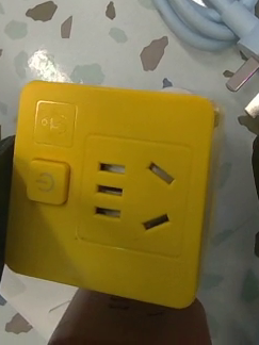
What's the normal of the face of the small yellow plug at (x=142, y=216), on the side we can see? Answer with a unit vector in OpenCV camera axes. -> [-0.27, 0.14, -0.95]
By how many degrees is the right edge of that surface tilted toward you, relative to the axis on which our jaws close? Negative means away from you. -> 14
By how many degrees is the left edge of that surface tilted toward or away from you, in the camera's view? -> Away by 14 degrees
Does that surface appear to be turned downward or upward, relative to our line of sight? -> Down
